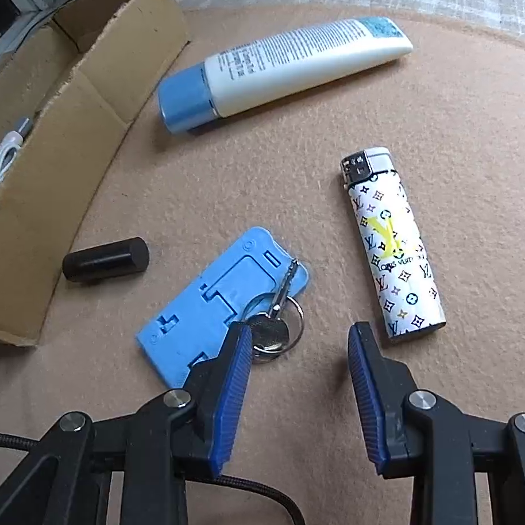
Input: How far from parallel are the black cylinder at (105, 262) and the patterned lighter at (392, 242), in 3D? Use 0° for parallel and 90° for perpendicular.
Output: 89°
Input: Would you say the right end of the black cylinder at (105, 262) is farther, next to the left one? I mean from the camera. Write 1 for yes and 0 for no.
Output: 0
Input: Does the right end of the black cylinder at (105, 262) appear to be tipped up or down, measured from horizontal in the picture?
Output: up
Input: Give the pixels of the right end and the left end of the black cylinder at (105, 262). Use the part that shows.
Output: (149, 252) and (62, 273)
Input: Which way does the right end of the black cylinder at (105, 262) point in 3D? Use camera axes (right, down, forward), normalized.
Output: (0.96, -0.20, -0.22)
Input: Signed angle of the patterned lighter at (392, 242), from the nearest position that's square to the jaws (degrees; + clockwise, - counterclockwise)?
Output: -13
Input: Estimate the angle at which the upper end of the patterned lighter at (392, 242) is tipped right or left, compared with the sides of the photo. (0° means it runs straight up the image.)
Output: left by 16°
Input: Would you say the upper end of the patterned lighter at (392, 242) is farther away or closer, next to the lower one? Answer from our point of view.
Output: farther away
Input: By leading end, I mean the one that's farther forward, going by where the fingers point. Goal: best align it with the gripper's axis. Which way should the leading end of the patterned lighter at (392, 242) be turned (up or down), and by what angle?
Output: turn it down by 50°
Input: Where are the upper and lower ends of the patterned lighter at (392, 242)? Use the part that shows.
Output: (362, 150) and (418, 336)
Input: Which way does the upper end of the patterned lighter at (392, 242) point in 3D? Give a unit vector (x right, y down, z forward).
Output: (-0.13, -0.92, 0.37)
